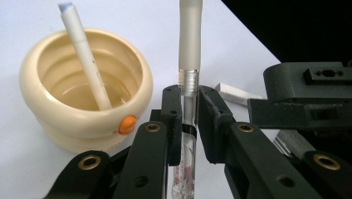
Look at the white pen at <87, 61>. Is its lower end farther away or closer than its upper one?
farther away

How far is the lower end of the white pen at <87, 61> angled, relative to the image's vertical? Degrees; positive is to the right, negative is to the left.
22

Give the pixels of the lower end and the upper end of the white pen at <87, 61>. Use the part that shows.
<106, 109> and <64, 3>

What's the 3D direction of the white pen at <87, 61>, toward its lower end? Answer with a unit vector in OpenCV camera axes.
[0.11, 0.82, 0.56]

